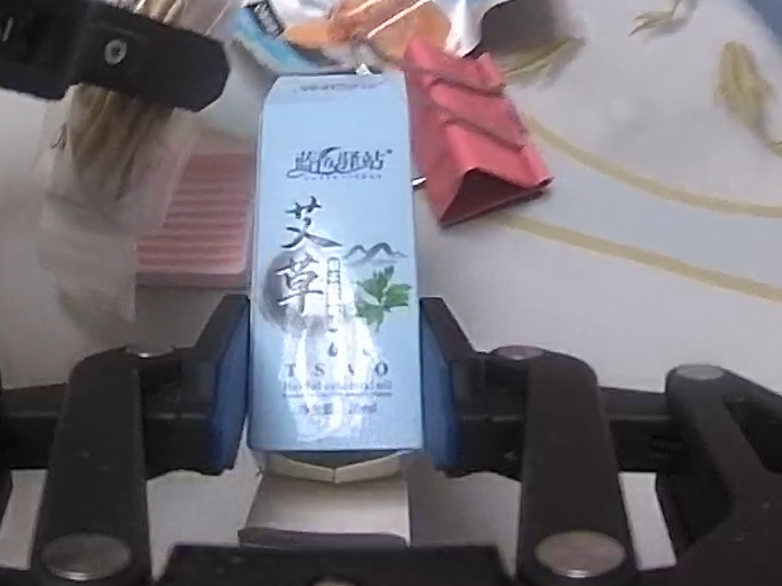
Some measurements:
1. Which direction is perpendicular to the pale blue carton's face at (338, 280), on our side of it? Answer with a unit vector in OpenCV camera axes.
x=-0.02, y=-0.35, z=-0.94
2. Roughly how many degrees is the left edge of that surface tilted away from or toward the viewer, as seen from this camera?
away by 5°
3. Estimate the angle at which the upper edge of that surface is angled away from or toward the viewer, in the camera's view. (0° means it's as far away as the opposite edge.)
away by 22°
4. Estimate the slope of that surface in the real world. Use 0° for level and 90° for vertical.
9°
